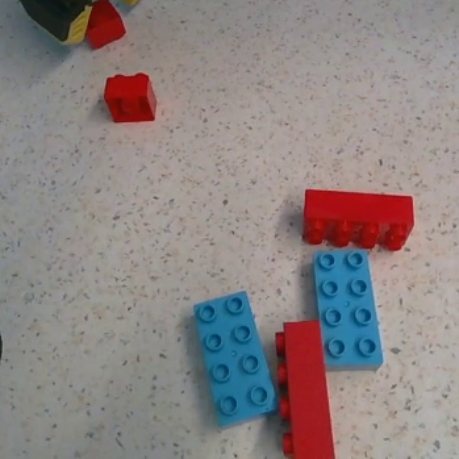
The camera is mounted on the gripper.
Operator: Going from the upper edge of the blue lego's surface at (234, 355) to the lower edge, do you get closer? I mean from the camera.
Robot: yep
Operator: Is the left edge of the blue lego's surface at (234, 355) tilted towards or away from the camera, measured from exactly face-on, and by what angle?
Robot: 7 degrees away
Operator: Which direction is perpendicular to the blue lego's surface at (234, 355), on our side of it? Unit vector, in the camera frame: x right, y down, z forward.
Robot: (-0.12, -0.42, -0.90)
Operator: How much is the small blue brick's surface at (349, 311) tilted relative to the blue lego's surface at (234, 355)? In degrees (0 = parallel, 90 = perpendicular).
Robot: 3 degrees
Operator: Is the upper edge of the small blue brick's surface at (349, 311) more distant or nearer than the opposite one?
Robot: more distant
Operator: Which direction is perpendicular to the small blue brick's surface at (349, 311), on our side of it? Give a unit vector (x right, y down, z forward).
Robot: (-0.07, -0.42, -0.91)
